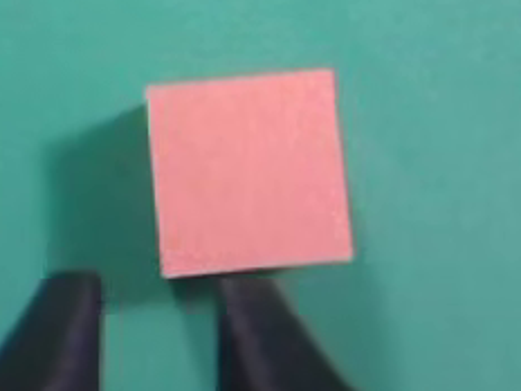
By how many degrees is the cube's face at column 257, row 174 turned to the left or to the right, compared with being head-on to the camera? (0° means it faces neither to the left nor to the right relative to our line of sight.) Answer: to the right by 1°
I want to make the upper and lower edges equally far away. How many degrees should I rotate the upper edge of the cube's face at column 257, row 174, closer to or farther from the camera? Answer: turn it farther from the camera by 1°
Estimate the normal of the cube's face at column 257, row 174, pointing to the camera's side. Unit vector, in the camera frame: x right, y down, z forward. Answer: x=0.03, y=0.03, z=-1.00
